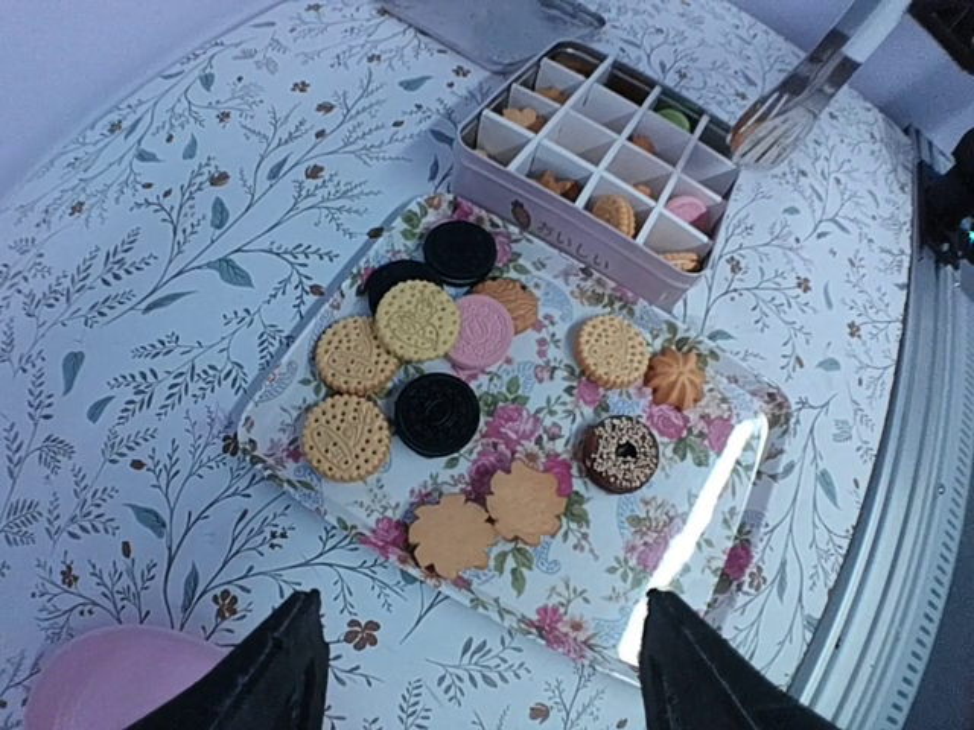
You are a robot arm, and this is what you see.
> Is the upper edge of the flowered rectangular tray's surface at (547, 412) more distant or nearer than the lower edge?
More distant.
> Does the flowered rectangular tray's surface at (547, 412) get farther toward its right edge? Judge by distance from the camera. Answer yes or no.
Yes.
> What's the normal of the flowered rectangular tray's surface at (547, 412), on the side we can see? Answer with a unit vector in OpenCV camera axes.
[0.15, -0.37, -0.92]
